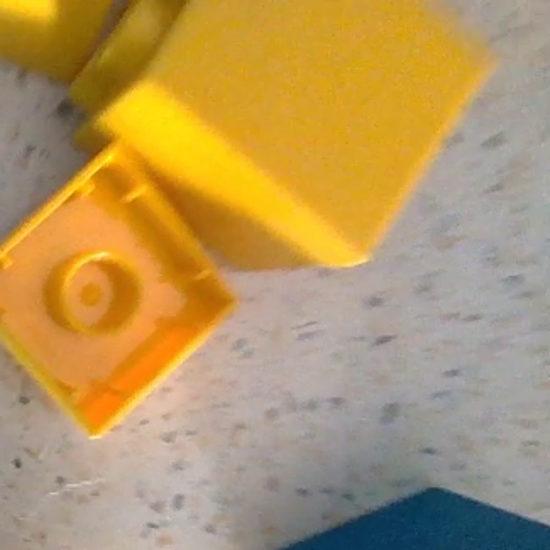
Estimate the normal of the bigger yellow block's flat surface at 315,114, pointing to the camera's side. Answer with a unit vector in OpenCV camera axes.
(0.51, 0.01, -0.86)

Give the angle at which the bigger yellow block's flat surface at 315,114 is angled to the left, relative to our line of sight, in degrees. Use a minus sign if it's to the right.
-33

